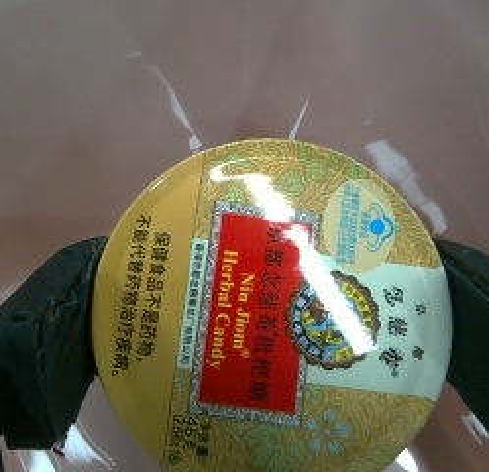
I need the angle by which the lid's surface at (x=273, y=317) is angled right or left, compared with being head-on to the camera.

right by 7 degrees

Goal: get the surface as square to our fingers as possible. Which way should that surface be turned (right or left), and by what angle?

0 degrees

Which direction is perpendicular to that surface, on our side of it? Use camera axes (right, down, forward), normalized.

[0.05, -0.13, -0.99]

